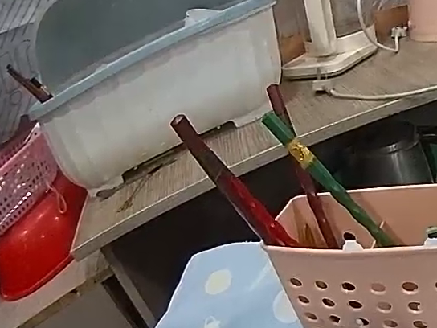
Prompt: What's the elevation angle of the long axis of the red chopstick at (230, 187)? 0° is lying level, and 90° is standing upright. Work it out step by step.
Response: Ends: lower (291, 253); upper (173, 118)
Axis, upper to lower (right, down, forward): [0.57, 0.63, 0.53]
Up: [-0.41, -0.84, -0.35]
Result: 71°.

